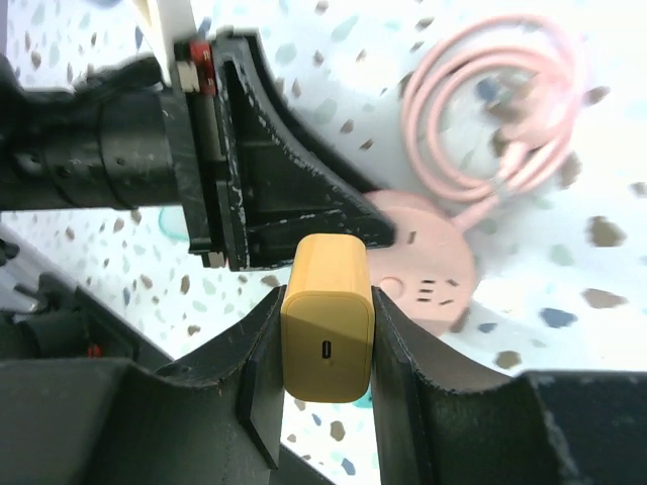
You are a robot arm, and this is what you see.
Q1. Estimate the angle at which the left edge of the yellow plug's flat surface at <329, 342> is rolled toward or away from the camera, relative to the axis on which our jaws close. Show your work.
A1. Normal (right, down, forward): (-0.03, 0.26, -0.96)
Line between the fingertips: (1.00, 0.00, -0.02)
Result: 1° away from the camera.

